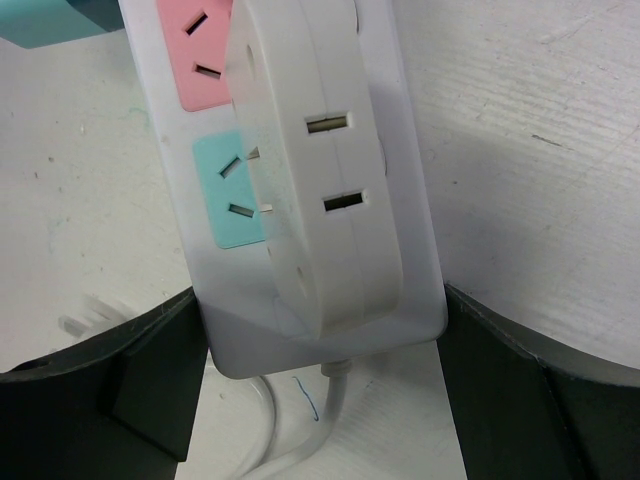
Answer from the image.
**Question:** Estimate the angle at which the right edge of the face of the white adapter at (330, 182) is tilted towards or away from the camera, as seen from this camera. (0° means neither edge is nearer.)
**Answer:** away from the camera by 6°

